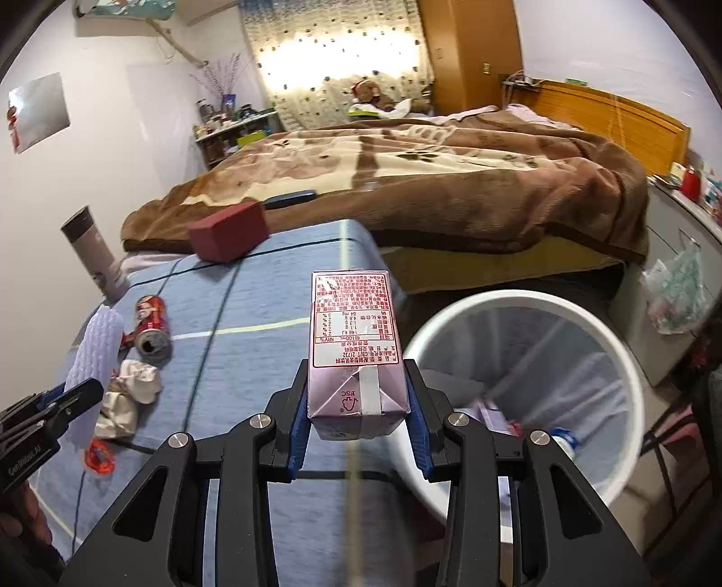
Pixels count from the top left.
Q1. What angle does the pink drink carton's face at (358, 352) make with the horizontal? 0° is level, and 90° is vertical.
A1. 11°

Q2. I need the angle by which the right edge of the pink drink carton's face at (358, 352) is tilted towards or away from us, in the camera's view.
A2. towards by 2°

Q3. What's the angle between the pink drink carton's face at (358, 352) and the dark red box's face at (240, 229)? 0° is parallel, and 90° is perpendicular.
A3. 73°

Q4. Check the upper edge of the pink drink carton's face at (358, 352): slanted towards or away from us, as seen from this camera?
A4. away

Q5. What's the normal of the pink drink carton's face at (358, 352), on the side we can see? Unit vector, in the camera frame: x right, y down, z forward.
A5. x=-0.03, y=-0.63, z=-0.78

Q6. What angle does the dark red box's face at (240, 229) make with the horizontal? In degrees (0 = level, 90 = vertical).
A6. 84°

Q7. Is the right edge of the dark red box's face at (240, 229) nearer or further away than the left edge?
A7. further away

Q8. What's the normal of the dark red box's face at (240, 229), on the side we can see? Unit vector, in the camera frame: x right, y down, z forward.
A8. x=0.83, y=0.15, z=-0.53

